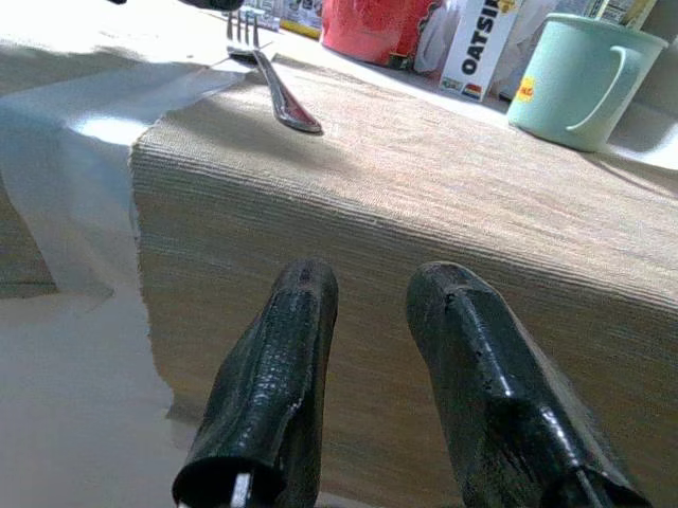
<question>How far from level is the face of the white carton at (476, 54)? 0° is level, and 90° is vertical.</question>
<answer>82°</answer>
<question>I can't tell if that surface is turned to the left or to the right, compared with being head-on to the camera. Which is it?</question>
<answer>left</answer>
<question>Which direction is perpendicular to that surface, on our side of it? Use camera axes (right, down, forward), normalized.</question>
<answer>(-0.48, 0.50, -0.72)</answer>
